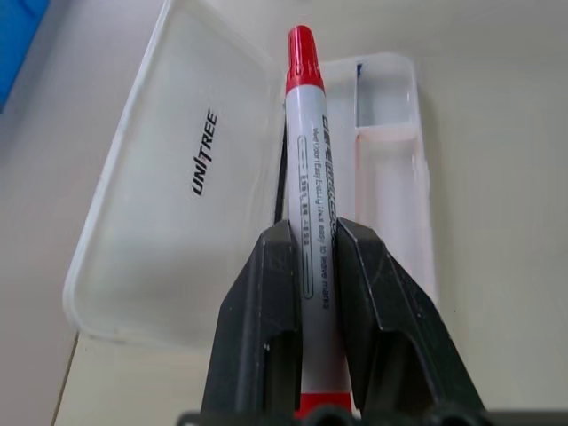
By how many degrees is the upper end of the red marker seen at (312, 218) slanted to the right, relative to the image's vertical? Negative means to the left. -3
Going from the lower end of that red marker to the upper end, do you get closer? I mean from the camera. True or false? False
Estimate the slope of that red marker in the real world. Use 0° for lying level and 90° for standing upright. 2 deg
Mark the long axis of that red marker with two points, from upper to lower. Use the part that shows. (301, 25) and (323, 415)
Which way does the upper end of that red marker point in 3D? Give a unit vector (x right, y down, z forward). (-0.02, -0.91, 0.41)
